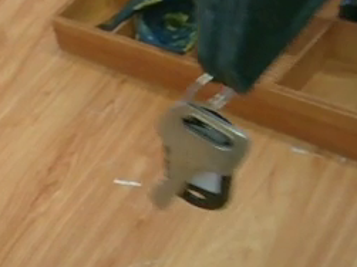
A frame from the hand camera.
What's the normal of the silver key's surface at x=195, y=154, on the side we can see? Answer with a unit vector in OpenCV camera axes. x=-0.43, y=0.71, z=-0.55
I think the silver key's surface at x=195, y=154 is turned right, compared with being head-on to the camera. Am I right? No.
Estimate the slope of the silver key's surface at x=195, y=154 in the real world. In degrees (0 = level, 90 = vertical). 90°.
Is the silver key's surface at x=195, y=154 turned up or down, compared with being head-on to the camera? Down.
